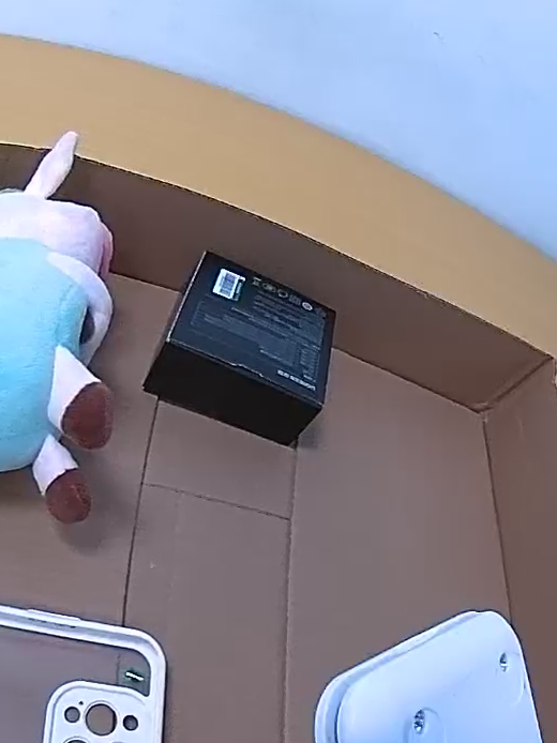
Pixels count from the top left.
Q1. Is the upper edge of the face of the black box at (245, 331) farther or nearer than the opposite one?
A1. farther

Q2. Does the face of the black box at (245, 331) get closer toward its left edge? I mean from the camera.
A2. yep

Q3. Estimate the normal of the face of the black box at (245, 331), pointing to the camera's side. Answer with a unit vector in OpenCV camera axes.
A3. (0.46, -0.62, -0.63)

